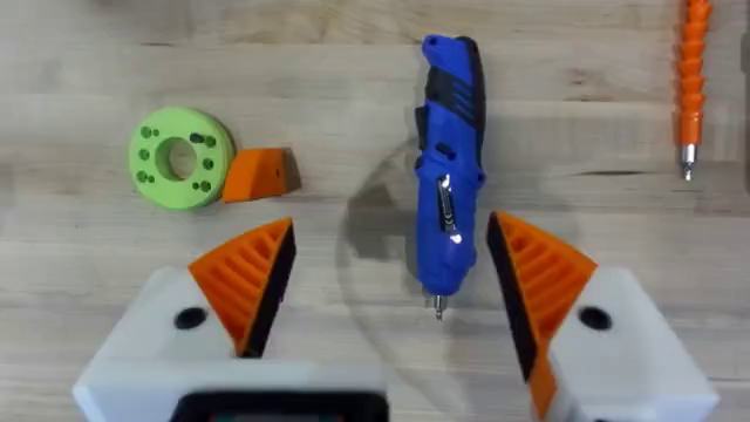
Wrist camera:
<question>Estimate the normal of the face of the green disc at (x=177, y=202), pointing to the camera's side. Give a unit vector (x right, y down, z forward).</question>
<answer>[-0.10, 0.10, -0.99]</answer>
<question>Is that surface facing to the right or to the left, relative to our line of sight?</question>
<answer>to the left</answer>
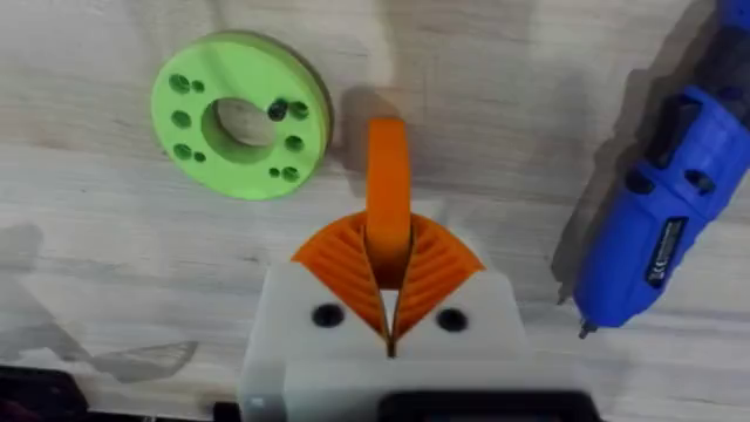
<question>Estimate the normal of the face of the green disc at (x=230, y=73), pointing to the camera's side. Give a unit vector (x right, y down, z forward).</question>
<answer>[-0.04, 0.60, -0.80]</answer>
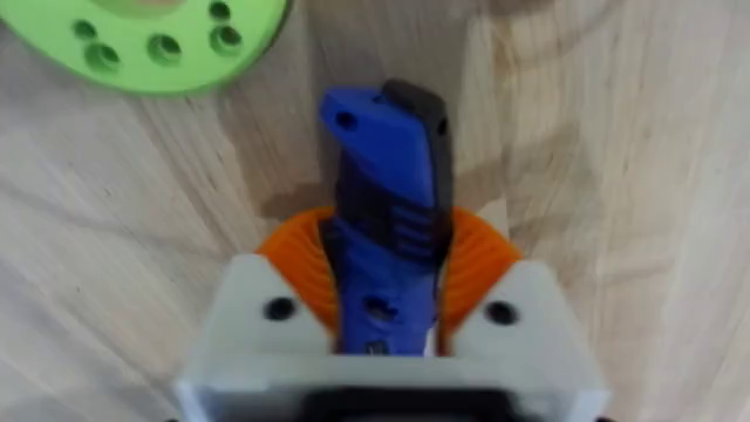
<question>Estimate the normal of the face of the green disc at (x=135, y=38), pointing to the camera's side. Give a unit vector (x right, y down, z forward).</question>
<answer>[0.09, 0.59, -0.80]</answer>
